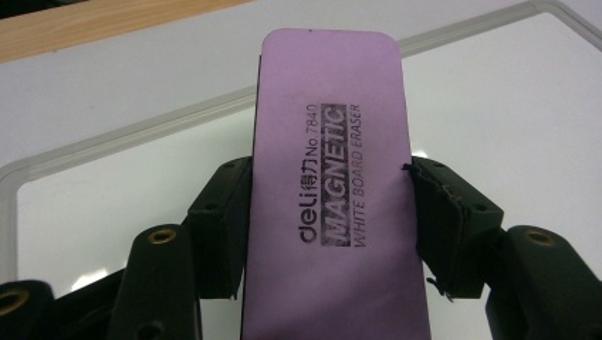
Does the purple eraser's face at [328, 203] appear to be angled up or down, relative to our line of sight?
Up.
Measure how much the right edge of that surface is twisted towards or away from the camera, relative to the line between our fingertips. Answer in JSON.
{"direction": "away", "degrees": 2}
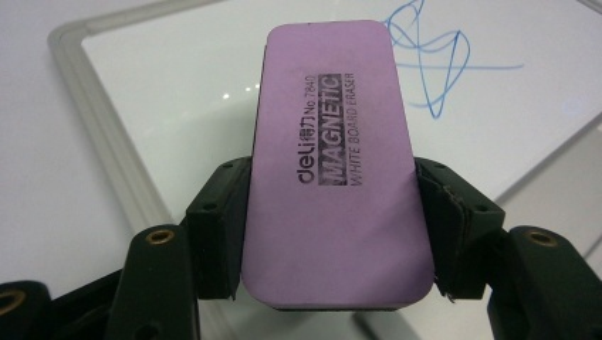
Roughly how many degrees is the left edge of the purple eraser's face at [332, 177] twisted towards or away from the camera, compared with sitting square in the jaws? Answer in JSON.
{"direction": "away", "degrees": 1}
